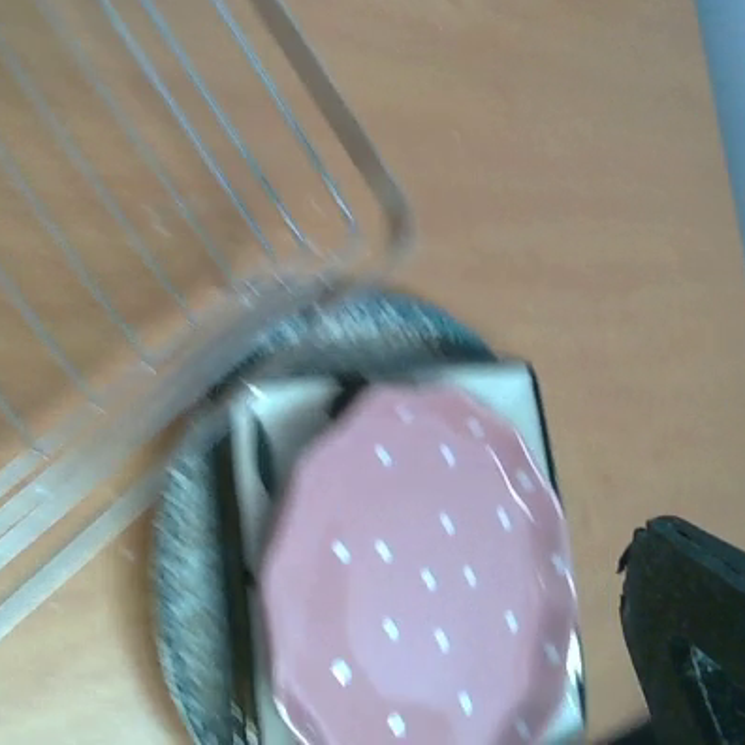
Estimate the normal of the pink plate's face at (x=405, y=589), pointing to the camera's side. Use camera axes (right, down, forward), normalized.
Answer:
[0.67, -0.08, -0.74]
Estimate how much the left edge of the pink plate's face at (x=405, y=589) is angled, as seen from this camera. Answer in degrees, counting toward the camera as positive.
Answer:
45
